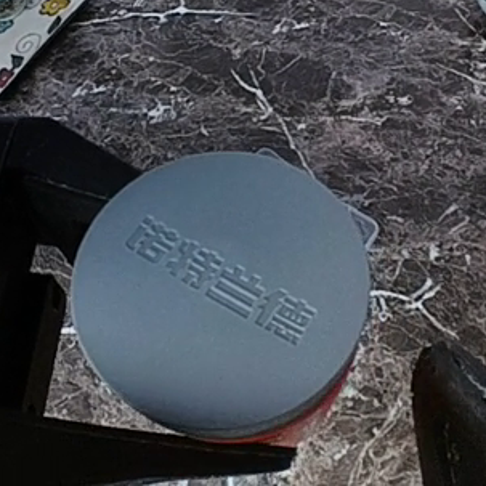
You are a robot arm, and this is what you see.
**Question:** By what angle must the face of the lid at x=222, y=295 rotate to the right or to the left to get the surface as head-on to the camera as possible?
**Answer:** turn it to the right by 10°

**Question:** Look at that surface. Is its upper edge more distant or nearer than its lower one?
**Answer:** more distant

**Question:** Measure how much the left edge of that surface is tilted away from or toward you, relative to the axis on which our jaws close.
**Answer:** away from me by 12°

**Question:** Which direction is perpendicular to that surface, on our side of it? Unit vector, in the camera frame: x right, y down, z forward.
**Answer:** [-0.14, -0.40, -0.91]

